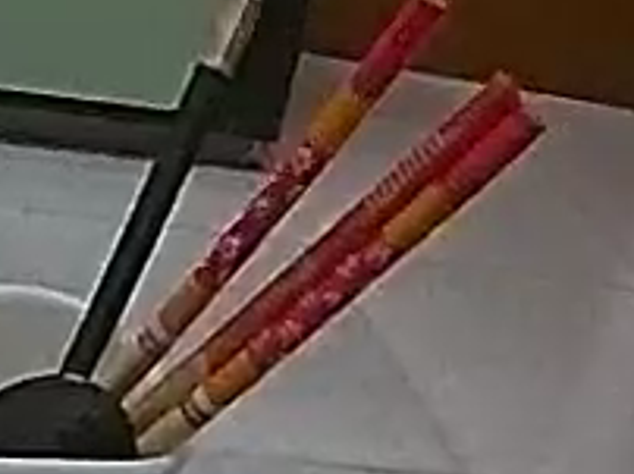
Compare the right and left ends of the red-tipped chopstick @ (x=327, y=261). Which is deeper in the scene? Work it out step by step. Ends: right (x=510, y=80); left (x=138, y=437)
Axis, left to right (right, down, forward): [0.68, -0.63, -0.38]
Result: The left end.
